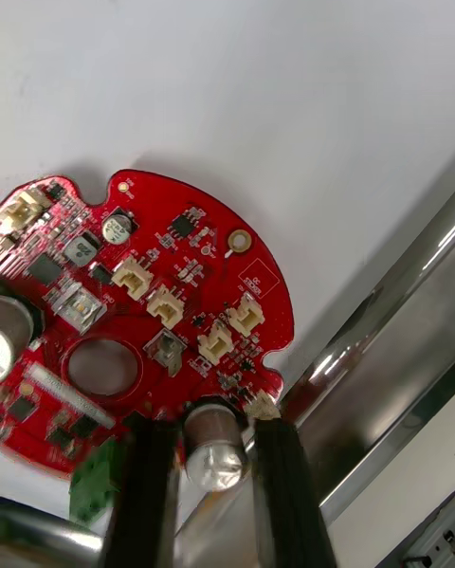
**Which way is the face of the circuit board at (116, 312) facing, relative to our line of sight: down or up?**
Down.

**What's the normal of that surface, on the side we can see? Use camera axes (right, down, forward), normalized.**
x=0.16, y=0.44, z=-0.88

